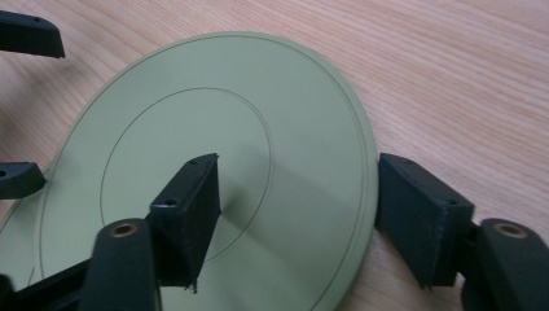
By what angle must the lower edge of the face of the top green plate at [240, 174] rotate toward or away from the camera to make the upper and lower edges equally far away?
Turn it 19 deg away from the camera.
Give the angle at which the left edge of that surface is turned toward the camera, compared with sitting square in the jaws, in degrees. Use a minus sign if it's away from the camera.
-14
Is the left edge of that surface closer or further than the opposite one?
Further.
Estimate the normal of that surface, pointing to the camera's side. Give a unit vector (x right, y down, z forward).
(-0.24, -0.37, -0.90)
